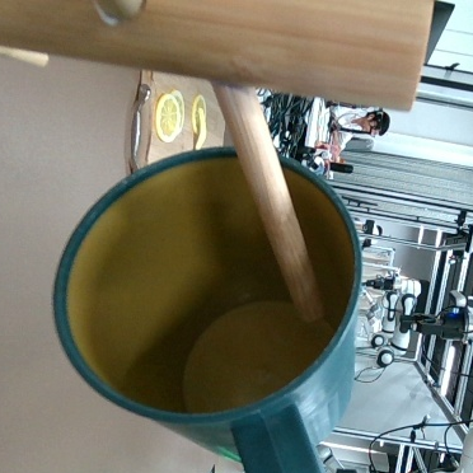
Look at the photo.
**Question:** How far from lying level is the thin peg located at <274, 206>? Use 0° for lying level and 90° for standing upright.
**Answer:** 21 deg.

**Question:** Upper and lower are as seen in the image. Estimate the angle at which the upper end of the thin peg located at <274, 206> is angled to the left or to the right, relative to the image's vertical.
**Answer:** Left by 19 deg.

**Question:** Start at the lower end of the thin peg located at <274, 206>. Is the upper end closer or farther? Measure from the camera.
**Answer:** Closer.

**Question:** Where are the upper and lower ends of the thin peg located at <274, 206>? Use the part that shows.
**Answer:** <229, 78> and <314, 320>

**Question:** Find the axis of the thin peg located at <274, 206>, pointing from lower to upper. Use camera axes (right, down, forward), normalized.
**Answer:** [-0.34, -0.85, -0.41]

